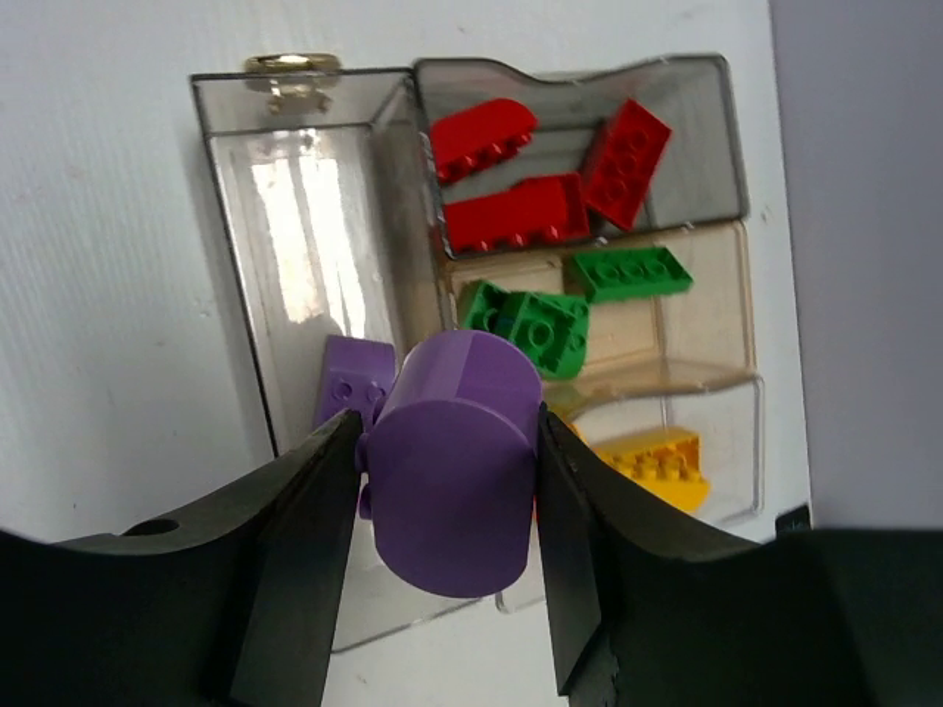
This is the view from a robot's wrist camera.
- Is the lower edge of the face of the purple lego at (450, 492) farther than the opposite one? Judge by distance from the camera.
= yes
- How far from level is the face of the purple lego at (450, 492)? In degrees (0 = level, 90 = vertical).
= 34 degrees
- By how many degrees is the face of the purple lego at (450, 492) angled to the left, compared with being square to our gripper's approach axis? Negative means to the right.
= 7
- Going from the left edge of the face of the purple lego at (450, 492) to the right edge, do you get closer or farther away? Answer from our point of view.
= closer
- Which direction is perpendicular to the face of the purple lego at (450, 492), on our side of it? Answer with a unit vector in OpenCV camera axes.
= (-0.12, 0.41, -0.90)
